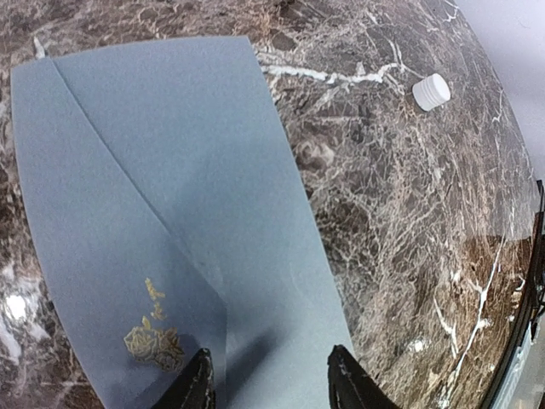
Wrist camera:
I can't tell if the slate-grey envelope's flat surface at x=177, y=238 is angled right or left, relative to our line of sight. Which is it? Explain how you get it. Normal (right, down, forward): x=0.46, y=-0.17, z=-0.87
Result: right
